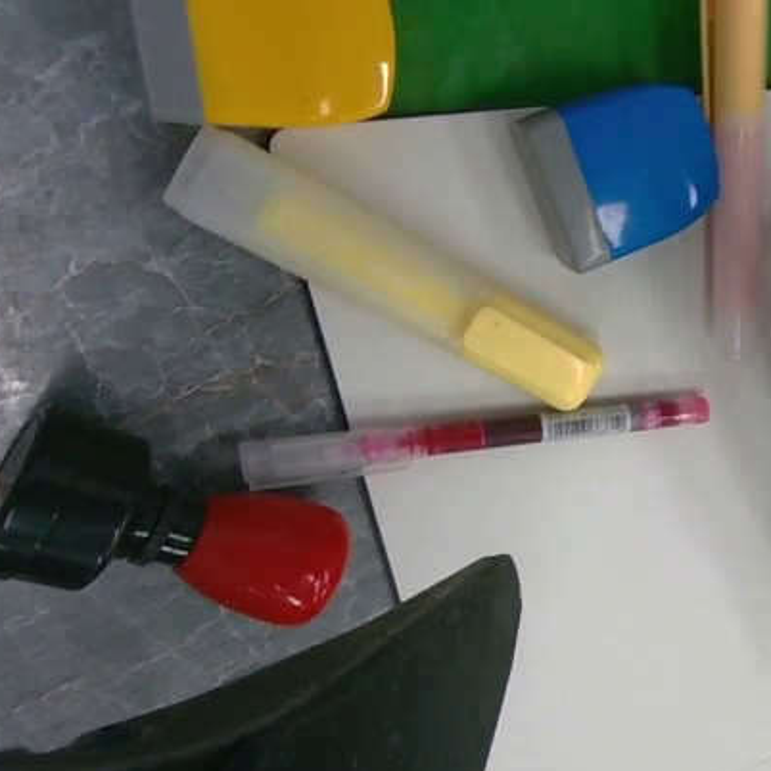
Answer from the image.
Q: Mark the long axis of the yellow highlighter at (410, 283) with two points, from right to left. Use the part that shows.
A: (594, 383) and (183, 160)
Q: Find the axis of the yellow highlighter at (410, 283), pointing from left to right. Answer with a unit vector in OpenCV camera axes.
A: [0.88, 0.43, 0.19]
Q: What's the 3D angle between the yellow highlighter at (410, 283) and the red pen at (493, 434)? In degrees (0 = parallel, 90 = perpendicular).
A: 34°
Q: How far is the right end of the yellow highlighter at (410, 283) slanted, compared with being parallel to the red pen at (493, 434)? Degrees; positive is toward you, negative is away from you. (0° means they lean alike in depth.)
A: -4
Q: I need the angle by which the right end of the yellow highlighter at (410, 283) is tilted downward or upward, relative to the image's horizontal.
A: down by 28°
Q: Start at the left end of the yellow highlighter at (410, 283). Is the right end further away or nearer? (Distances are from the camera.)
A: further away
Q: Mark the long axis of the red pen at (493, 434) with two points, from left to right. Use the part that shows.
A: (241, 467) and (709, 406)
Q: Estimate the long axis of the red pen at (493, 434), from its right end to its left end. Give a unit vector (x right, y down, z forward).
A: [-0.99, 0.13, -0.05]
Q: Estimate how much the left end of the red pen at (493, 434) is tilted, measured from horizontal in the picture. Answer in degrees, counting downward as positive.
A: 7
